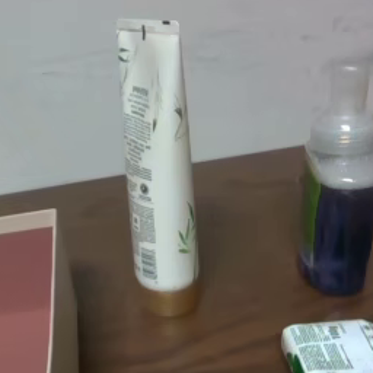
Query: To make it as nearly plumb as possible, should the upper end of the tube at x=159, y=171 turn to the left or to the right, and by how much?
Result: 0 degrees
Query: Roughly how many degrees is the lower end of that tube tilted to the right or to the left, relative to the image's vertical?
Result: 5 degrees to the right
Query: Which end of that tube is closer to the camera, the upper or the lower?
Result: the upper end
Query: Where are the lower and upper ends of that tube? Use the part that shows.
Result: x=172, y=315 and x=145, y=15
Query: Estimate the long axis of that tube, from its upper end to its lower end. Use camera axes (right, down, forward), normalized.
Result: [0.07, 0.93, 0.35]
